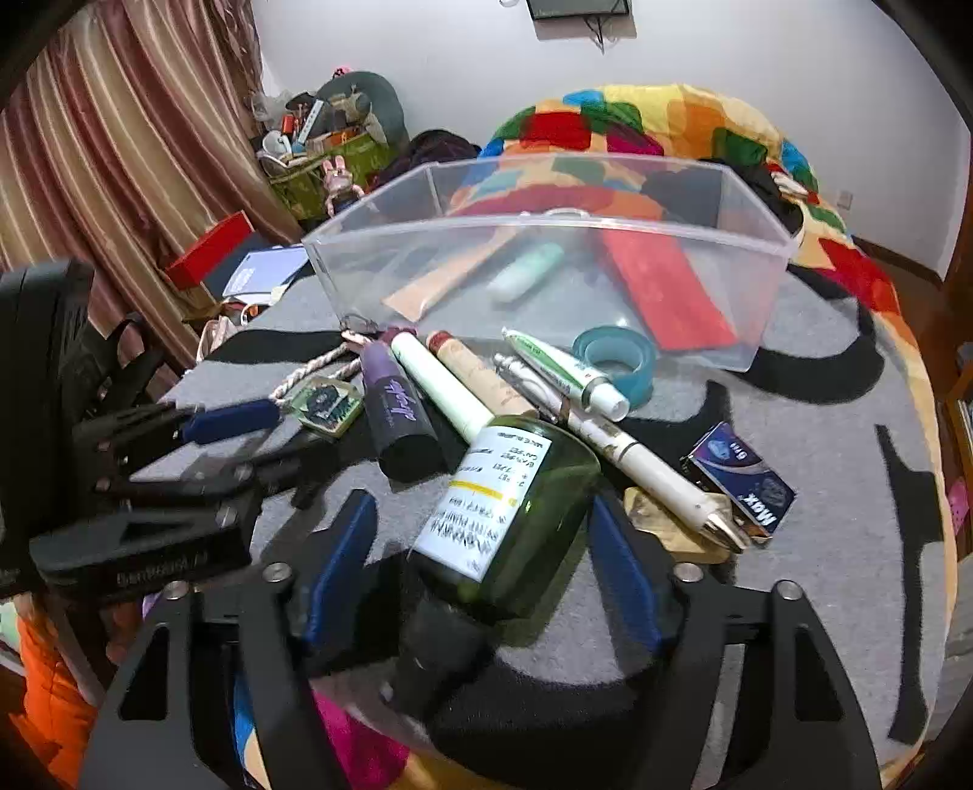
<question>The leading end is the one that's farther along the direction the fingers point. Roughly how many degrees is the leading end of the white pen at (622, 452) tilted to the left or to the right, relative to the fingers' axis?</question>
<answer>left by 29 degrees</answer>
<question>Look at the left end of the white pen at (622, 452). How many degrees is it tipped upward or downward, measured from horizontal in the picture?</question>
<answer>up by 38 degrees</answer>
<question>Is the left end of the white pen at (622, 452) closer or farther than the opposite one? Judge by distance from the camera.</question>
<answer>farther</answer>
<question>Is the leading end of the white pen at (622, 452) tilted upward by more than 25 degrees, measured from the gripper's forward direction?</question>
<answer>no</answer>
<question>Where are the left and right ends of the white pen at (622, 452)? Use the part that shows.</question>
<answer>(494, 356) and (744, 551)</answer>
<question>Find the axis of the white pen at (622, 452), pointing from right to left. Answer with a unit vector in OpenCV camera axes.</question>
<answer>(-0.48, -0.44, 0.76)</answer>
